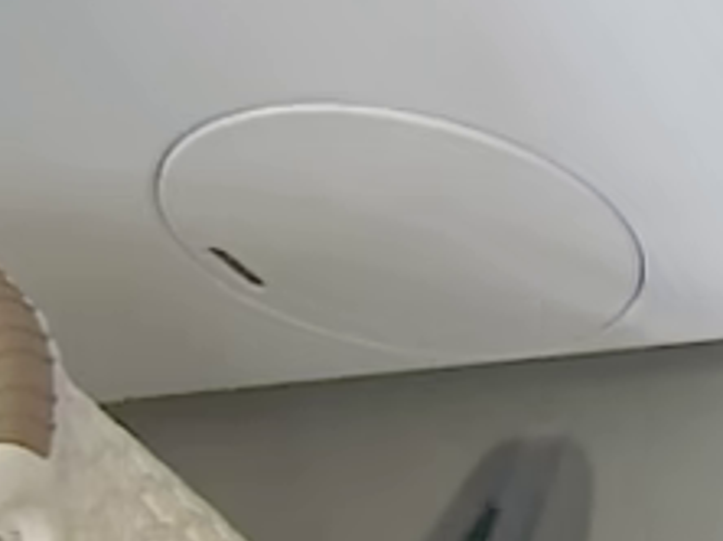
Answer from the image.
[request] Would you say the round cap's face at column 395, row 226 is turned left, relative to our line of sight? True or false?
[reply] true
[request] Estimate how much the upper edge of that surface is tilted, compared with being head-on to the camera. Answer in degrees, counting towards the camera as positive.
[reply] 61
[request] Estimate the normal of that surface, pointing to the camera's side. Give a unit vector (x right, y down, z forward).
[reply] x=-0.20, y=0.87, z=-0.45
